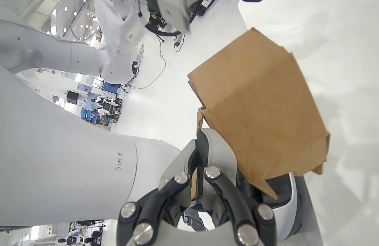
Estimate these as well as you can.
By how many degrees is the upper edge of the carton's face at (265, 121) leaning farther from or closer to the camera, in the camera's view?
4° closer
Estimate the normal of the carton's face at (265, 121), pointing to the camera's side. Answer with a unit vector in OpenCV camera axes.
x=-0.07, y=0.05, z=-1.00
